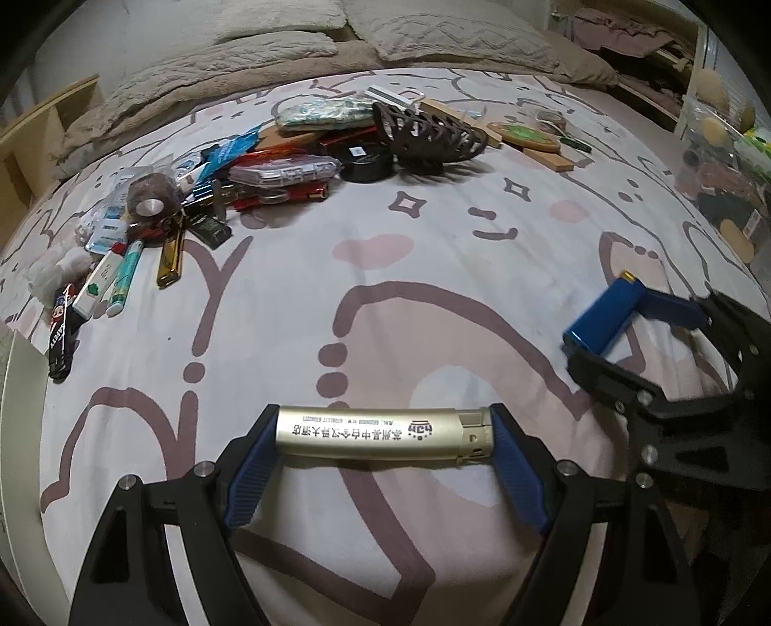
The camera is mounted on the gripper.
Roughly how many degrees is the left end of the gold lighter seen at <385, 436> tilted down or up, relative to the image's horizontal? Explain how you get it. Ends: left <276, 428>; right <494, 435>
Result: Up by 2°.
